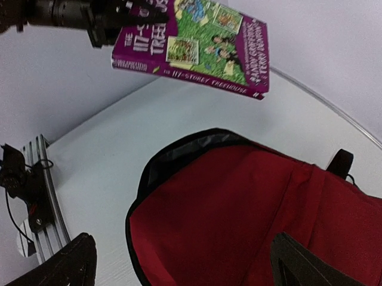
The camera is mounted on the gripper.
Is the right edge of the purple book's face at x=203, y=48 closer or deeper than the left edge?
deeper
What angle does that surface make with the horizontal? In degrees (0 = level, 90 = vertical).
33°
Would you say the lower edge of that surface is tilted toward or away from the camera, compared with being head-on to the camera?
toward the camera
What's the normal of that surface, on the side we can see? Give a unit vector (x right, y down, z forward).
(0.21, -0.16, -0.96)
